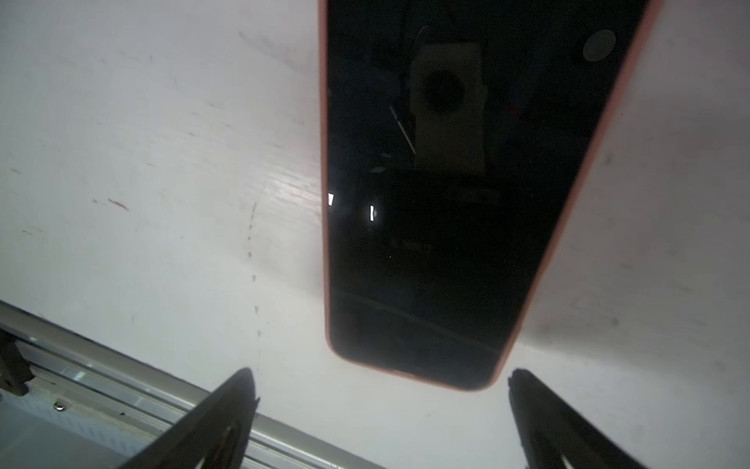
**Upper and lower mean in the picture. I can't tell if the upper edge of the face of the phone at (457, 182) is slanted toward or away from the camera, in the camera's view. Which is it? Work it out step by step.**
Normal (right, down, forward): [-0.19, 0.44, -0.88]
Result: toward

